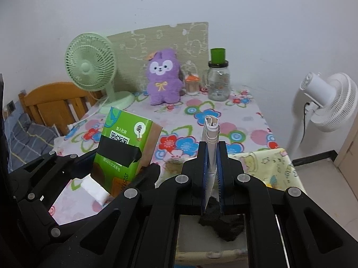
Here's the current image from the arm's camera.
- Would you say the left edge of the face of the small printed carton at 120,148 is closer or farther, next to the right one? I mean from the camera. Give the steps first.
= Normal (right, down, forward): [-0.38, -0.17, -0.91]
Result: Farther.
